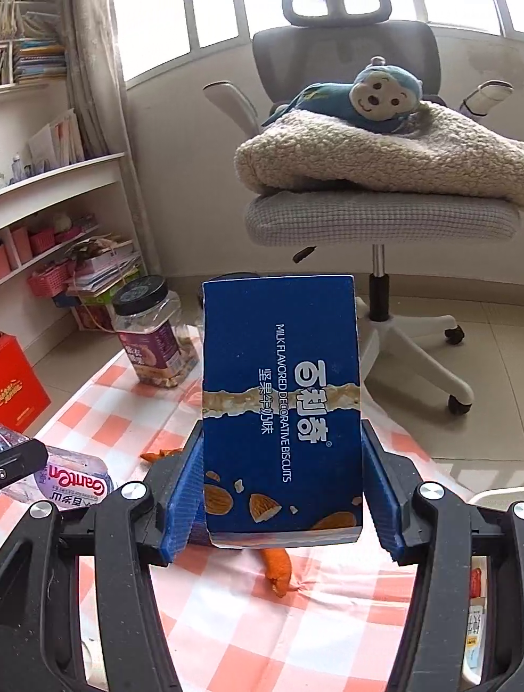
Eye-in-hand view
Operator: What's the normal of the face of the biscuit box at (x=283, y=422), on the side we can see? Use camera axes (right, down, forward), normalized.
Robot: [-0.09, -0.16, -0.98]
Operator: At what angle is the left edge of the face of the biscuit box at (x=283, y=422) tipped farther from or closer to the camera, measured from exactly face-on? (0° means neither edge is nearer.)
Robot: Farther from the camera by 2°
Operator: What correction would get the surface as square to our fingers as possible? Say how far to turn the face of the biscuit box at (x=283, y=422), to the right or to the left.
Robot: Turn it to the right by 2°
